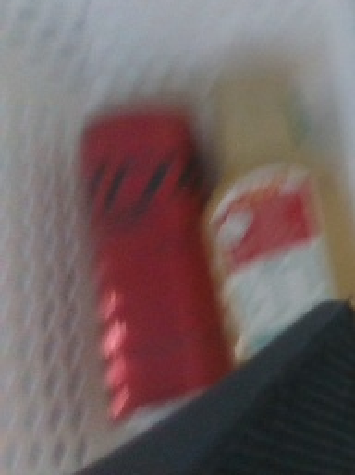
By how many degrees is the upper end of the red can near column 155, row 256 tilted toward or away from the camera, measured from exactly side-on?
19 deg away
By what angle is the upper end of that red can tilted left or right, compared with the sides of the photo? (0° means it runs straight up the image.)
7 deg left
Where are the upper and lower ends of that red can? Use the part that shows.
column 137, row 108 and column 173, row 407
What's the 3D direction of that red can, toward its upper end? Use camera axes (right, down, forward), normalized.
x=-0.13, y=-0.93, z=0.34
